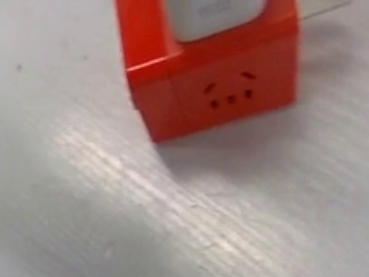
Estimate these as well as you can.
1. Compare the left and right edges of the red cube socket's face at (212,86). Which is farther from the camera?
right
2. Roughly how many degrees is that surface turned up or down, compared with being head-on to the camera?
60° down
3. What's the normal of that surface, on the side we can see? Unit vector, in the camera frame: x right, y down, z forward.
[0.20, 0.88, -0.43]
